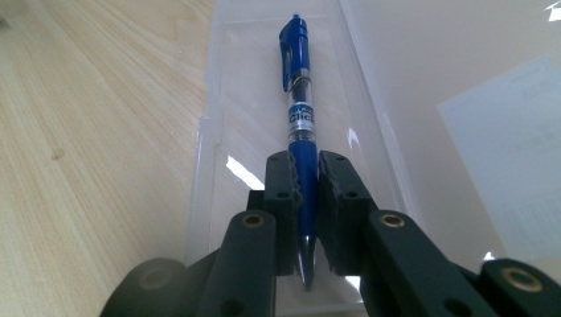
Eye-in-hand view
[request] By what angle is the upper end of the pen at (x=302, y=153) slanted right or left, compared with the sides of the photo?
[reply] Left by 4 degrees.
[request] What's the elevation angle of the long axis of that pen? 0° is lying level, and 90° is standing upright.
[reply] 1 degree.
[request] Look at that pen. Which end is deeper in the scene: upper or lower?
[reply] Upper.
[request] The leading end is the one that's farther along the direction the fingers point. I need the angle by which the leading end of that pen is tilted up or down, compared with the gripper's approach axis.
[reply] Up by 40 degrees.
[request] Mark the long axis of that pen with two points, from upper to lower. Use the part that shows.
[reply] (x=293, y=15) and (x=312, y=289)
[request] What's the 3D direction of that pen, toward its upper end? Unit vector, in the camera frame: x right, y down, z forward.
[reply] x=-0.02, y=-0.85, z=0.52
